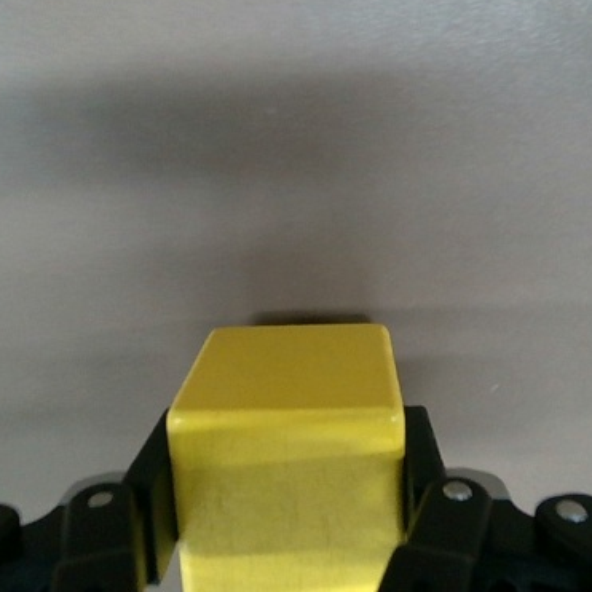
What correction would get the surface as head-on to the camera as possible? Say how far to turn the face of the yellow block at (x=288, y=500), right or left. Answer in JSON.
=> {"turn": "right", "degrees": 6}
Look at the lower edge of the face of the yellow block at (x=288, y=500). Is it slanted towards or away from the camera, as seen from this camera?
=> Away
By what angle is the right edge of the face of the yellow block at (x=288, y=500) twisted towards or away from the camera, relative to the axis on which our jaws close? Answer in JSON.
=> {"direction": "towards", "degrees": 2}
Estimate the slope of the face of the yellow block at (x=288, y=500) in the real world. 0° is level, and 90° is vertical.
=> 5°
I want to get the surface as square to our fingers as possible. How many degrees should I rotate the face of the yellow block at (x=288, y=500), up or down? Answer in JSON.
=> {"turn": "up", "degrees": 3}
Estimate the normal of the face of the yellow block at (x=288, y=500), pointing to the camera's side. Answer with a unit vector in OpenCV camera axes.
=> (-0.08, 0.29, -0.95)
